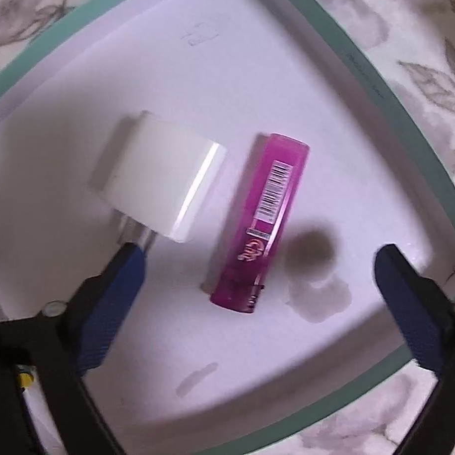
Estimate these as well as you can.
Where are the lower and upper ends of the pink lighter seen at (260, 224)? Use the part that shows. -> (230, 310) and (290, 137)
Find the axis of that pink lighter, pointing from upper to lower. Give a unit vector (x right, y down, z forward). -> x=-0.33, y=0.94, z=0.07
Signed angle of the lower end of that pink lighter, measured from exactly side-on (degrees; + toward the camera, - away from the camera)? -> -1
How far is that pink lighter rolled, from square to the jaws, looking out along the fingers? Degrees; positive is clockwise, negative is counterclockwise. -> 21
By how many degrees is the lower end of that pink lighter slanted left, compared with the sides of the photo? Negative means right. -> 19
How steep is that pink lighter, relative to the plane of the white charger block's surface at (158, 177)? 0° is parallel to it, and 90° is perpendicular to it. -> 0°.
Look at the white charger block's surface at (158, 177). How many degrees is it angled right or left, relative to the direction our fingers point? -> 1° right.
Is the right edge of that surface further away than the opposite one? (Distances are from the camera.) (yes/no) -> No.
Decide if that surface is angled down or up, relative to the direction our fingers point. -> Up.
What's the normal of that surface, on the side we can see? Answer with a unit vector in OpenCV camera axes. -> x=-0.07, y=0.04, z=-1.00
